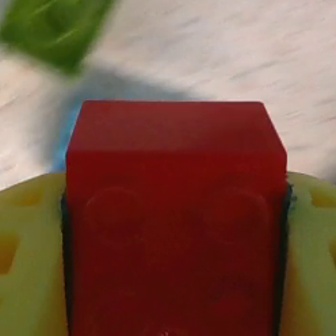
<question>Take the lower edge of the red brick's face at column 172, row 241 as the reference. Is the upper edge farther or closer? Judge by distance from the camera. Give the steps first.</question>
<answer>Normal (right, down, forward): (0.04, 0.34, -0.94)
Result: closer</answer>
